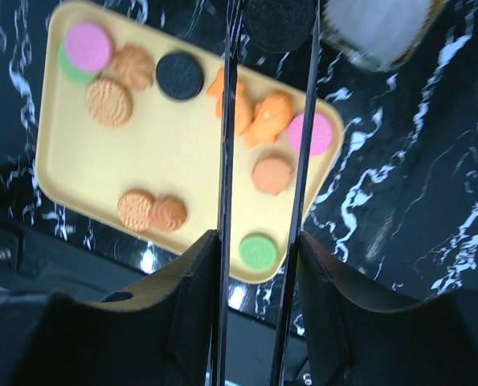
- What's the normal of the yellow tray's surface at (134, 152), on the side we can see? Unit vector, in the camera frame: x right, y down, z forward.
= (-0.20, 0.35, -0.92)
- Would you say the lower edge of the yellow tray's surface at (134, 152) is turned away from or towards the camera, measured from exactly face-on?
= away
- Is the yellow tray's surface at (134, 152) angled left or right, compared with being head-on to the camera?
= left
